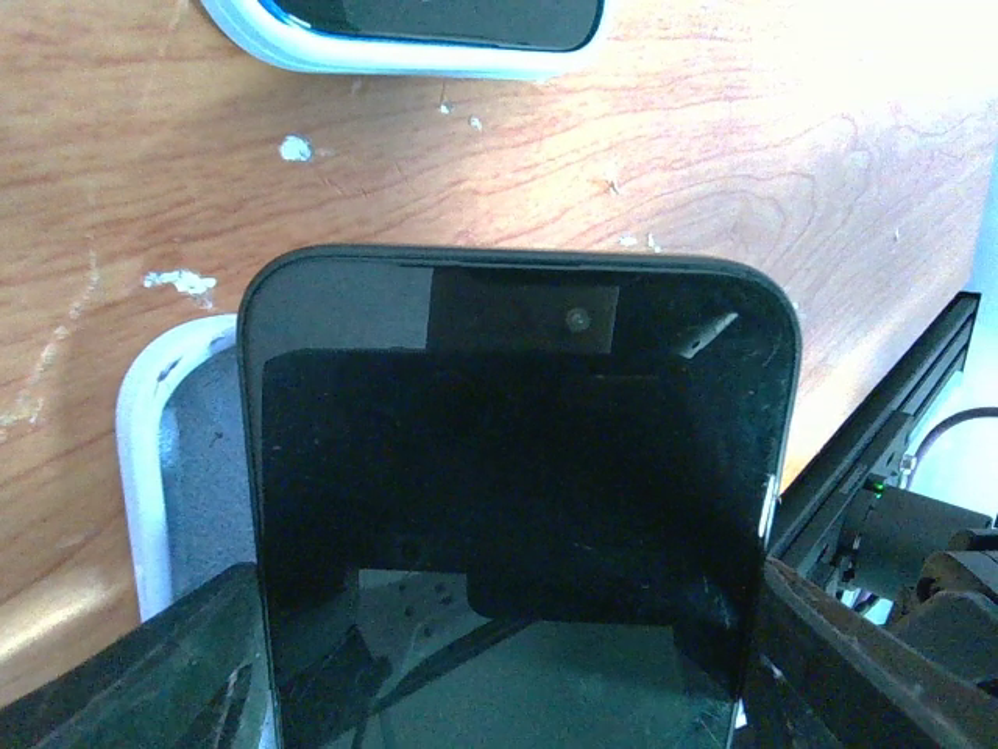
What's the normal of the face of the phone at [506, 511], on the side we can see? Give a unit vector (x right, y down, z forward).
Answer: x=0.00, y=0.20, z=-0.98
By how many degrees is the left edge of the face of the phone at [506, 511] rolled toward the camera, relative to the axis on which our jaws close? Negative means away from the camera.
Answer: 1
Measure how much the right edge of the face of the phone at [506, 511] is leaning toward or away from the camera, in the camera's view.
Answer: away by 1 degree
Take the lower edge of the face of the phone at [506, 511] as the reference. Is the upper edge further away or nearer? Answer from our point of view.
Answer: nearer
